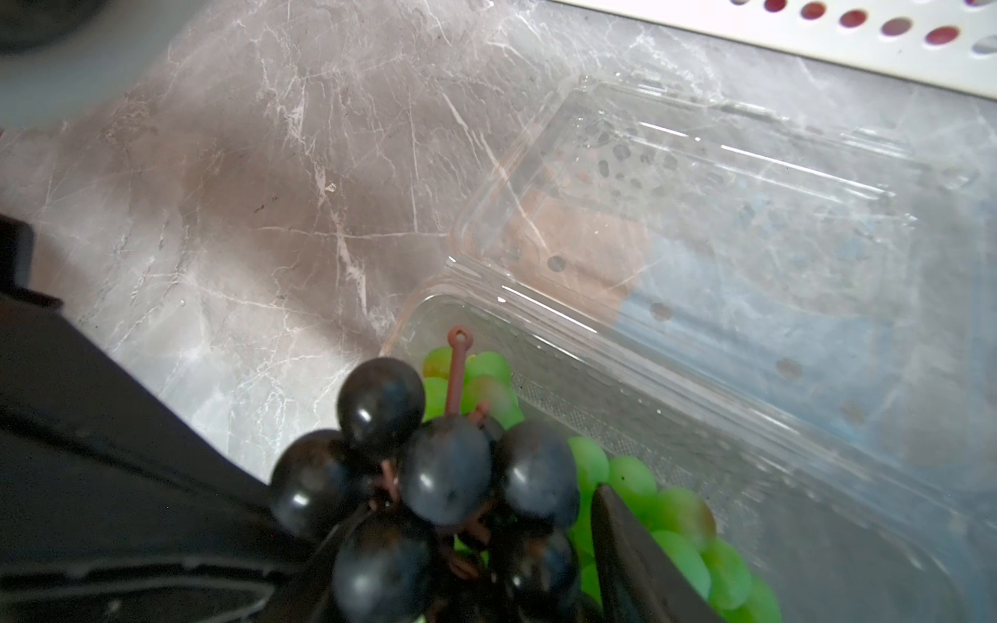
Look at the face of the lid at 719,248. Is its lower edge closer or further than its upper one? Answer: closer
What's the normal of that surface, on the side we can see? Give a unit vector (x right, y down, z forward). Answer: x=-0.21, y=-0.22, z=-0.95
